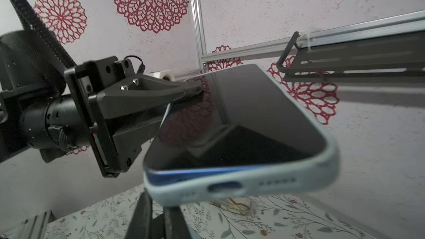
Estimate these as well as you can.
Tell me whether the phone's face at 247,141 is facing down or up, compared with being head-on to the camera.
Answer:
Up
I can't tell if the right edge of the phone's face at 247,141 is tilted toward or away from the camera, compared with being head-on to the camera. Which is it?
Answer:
Toward
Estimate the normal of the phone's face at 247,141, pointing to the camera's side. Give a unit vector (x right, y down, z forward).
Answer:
(-0.22, -0.87, -0.44)
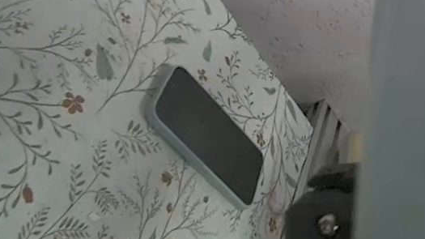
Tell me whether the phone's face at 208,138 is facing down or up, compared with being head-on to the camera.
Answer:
Up
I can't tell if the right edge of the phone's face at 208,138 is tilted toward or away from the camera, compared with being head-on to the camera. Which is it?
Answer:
Away
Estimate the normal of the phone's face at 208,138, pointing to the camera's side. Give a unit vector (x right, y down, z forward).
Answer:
(0.71, -0.32, -0.62)
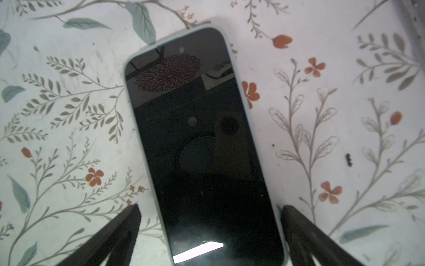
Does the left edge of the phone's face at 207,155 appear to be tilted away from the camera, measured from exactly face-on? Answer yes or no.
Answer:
Yes
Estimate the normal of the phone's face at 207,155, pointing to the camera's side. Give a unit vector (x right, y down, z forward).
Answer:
(-0.11, 0.02, -0.99)
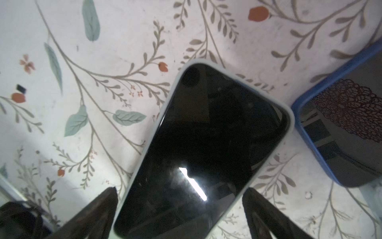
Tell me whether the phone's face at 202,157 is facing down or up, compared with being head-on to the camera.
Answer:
Down
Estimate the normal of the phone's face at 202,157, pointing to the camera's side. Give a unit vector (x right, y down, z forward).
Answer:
(0.01, 0.25, -0.97)
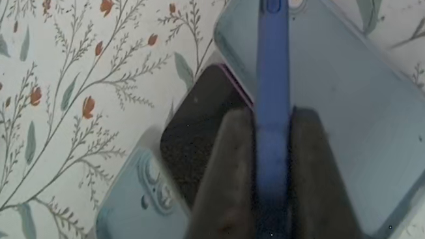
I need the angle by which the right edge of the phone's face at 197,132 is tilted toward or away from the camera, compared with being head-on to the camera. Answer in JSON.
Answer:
{"direction": "toward", "degrees": 40}
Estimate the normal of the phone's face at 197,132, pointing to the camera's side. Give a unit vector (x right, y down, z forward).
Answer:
(-0.62, 0.08, -0.78)
